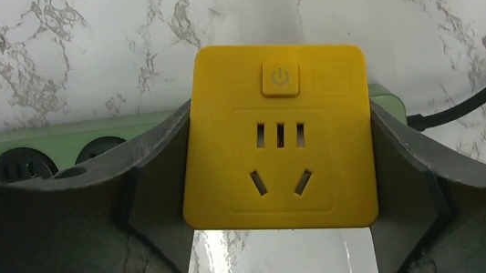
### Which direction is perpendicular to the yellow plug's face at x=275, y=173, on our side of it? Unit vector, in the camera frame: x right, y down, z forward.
x=-0.10, y=-0.14, z=-0.99

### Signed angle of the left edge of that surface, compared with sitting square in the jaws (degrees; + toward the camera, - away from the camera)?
1

